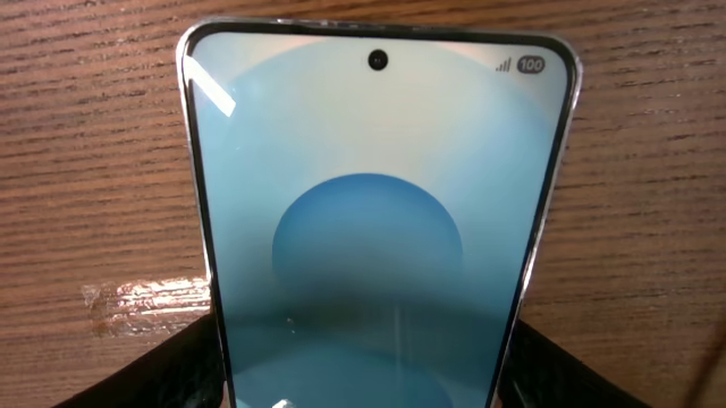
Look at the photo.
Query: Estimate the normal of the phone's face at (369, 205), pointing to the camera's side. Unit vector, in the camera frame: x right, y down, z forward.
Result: [-0.01, 0.36, -0.93]
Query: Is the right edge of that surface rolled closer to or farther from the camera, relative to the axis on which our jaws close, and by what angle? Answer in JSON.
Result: {"direction": "none", "degrees": 0}
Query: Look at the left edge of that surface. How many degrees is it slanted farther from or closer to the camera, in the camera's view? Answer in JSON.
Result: {"direction": "closer", "degrees": 1}
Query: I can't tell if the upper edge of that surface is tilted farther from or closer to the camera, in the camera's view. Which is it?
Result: Closer.
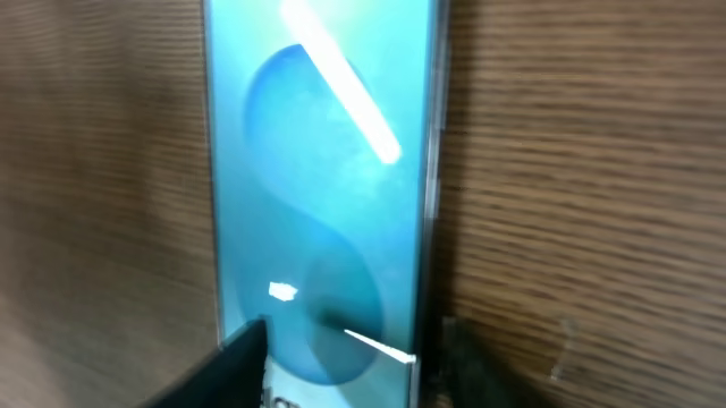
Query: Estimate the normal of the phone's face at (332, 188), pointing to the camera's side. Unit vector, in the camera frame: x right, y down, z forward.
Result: [-0.44, 0.19, -0.88]
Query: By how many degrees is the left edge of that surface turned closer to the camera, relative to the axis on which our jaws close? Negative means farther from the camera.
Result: -26
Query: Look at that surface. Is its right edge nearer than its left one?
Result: Yes.
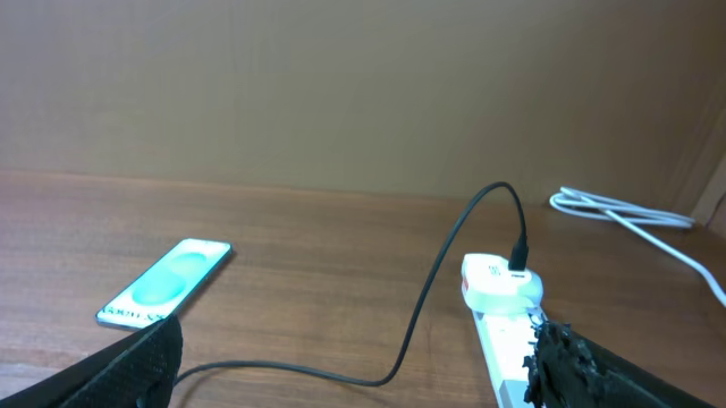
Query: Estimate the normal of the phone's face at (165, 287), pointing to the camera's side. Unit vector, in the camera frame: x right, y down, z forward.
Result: [0.03, -0.90, -0.44]
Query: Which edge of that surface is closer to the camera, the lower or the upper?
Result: The lower edge.
